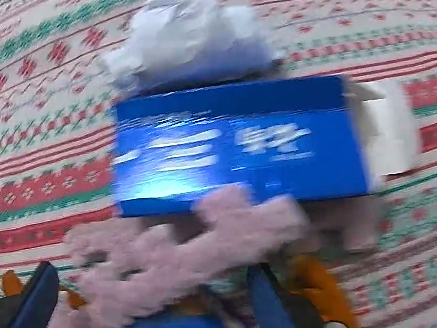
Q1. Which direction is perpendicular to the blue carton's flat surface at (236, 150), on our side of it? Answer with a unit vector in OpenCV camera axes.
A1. x=-0.08, y=-0.40, z=-0.91

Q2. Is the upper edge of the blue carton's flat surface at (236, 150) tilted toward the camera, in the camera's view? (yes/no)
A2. no

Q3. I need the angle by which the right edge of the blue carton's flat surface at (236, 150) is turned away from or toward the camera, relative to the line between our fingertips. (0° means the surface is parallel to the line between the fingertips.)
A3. toward by 16°

